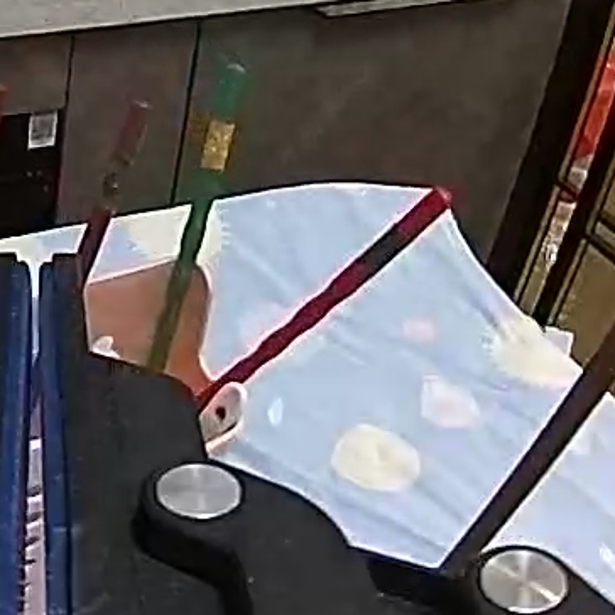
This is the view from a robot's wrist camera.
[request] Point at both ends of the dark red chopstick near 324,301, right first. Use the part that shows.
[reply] 448,191 and 196,406
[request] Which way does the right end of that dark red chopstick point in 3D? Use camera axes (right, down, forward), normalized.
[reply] (0.71, -0.61, -0.35)
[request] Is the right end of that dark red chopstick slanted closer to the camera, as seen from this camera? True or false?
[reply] True.
